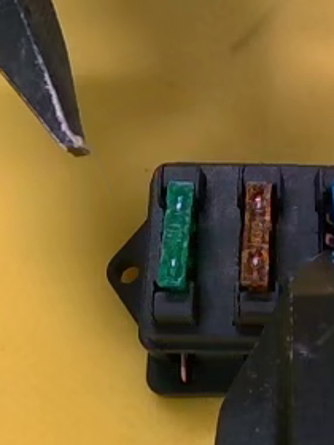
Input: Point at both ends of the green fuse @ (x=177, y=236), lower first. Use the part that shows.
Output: (x=172, y=290) and (x=182, y=182)
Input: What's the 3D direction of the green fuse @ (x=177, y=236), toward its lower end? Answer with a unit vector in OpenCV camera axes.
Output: x=-0.09, y=0.92, z=-0.39
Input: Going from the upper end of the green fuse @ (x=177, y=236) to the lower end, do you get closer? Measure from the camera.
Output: yes
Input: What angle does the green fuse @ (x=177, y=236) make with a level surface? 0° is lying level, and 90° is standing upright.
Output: 1 degree
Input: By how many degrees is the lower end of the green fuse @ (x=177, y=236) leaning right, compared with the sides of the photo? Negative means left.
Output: -5
